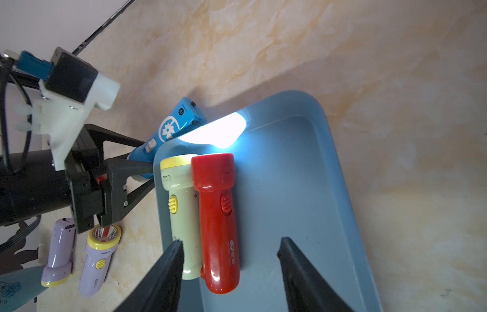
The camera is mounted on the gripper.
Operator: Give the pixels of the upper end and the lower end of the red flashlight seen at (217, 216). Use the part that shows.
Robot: (212, 154) and (223, 293)
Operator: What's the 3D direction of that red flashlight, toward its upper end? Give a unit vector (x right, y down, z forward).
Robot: (-0.09, -1.00, -0.01)
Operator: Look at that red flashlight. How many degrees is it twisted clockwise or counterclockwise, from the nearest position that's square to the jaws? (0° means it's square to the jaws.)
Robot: 6° CCW
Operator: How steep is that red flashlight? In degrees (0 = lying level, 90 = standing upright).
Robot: 5°
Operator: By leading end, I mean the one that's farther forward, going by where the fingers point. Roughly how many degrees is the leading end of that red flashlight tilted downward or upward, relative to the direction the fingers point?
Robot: 62° up
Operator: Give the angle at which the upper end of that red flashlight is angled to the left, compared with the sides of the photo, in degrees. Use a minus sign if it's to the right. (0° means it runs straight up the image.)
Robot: 4
